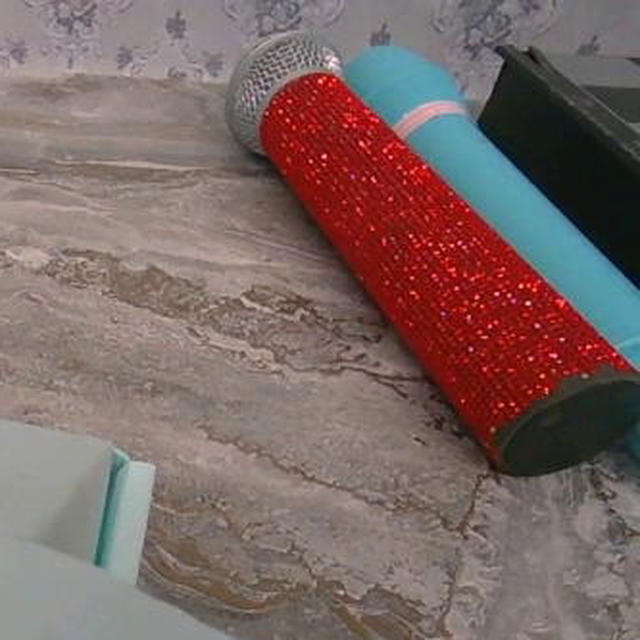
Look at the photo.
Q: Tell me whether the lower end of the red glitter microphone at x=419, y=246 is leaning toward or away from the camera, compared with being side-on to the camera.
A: Toward.
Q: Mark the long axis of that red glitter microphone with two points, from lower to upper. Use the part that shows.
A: x=595, y=454 and x=251, y=51
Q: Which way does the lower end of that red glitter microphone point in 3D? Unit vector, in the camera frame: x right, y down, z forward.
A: x=0.39, y=0.64, z=-0.66
